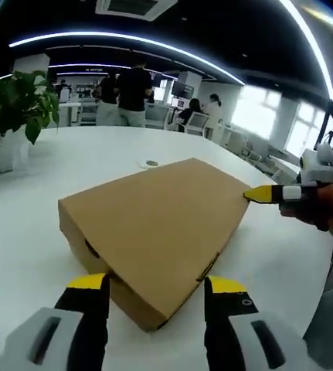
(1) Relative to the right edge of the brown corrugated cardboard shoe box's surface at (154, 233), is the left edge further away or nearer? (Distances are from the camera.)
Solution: nearer
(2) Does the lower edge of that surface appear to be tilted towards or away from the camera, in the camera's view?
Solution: towards
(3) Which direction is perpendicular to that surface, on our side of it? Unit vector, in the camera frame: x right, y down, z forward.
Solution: [0.18, -0.84, -0.51]
